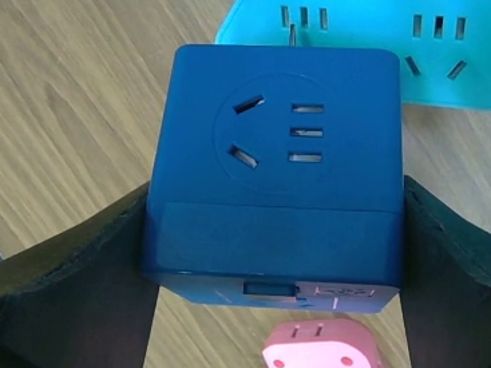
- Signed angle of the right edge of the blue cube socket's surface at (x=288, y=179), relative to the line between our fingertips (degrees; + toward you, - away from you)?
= 0
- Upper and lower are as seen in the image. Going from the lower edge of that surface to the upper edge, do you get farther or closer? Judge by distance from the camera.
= Farther
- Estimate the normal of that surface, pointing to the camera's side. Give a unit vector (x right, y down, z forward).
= (-0.11, -0.34, -0.93)
